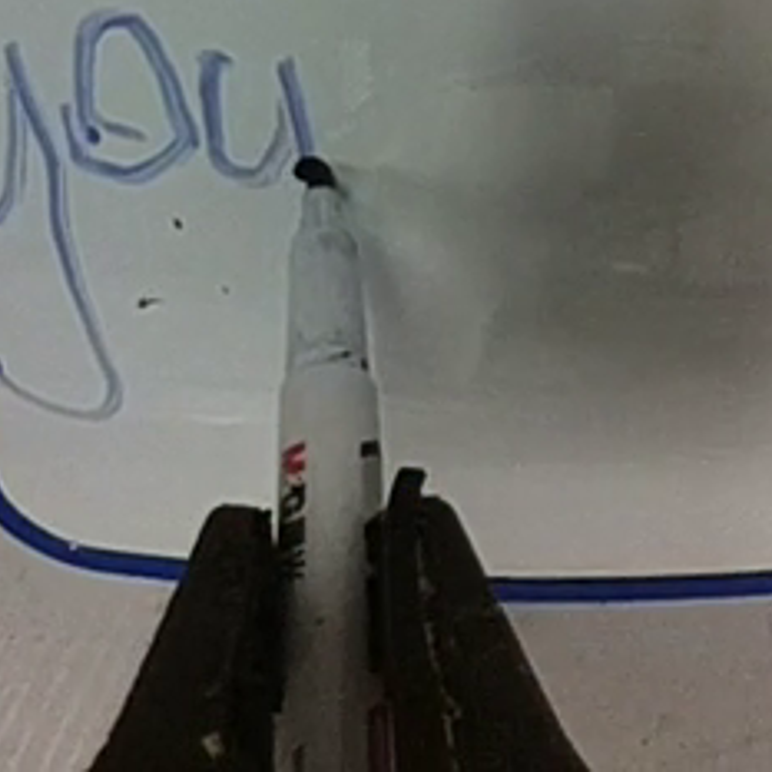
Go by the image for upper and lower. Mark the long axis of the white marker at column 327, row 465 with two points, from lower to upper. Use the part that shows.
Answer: column 327, row 770 and column 326, row 160
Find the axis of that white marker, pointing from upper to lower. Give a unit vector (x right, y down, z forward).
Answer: x=0.05, y=0.66, z=-0.75
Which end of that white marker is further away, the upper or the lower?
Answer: upper
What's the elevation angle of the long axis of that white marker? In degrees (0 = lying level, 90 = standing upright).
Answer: 34°
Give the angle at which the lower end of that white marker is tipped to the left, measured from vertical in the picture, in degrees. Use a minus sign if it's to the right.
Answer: 0
